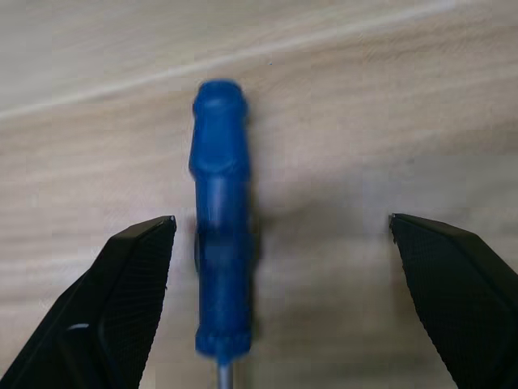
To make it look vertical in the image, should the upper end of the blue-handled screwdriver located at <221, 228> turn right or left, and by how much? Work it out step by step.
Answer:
Ends: upper <217, 79>; lower <225, 388>
Result: Turn it right by 1 degree.
